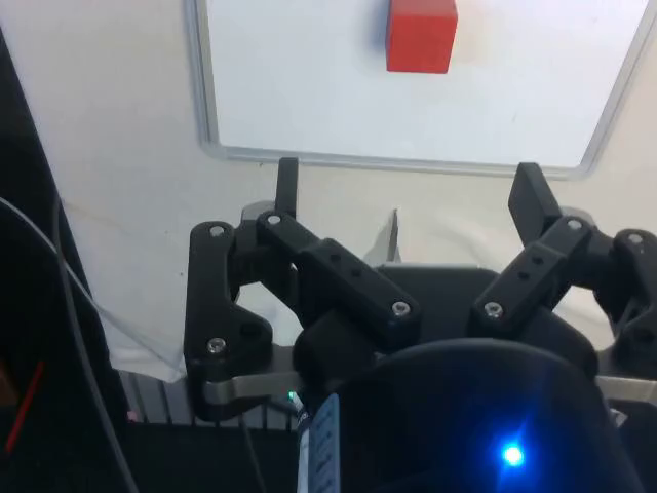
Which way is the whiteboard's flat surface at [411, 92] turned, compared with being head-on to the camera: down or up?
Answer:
down
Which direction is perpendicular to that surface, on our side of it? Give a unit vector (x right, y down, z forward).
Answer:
[-0.04, 0.71, -0.70]
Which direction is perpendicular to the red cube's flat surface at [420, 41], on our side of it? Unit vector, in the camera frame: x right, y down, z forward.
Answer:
[-0.08, 0.77, -0.63]
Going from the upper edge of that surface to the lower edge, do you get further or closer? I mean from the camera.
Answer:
further
